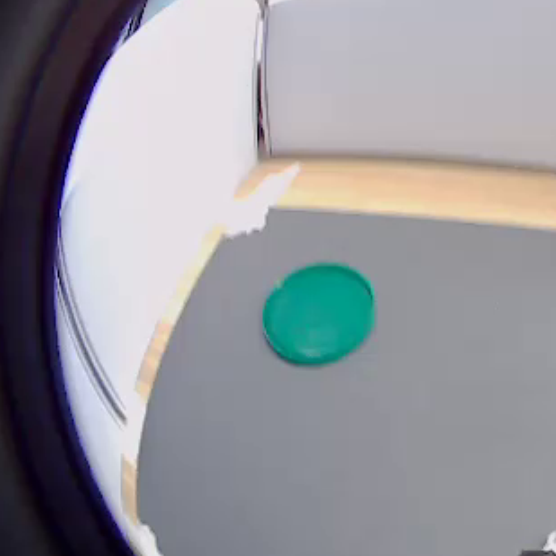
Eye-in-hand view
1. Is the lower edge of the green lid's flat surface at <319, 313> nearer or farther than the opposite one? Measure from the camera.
Nearer
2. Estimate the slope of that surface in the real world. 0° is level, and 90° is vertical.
1 deg
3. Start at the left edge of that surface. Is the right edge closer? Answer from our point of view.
Yep
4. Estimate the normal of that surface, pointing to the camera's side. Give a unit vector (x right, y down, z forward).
x=-0.24, y=-0.73, z=-0.64
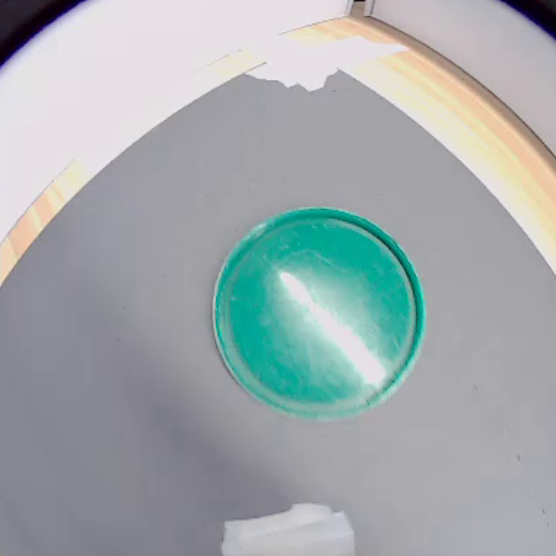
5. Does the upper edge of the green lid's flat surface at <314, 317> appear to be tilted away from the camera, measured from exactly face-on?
Yep
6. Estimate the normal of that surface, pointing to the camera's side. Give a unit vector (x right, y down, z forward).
x=-0.01, y=-0.26, z=-0.96
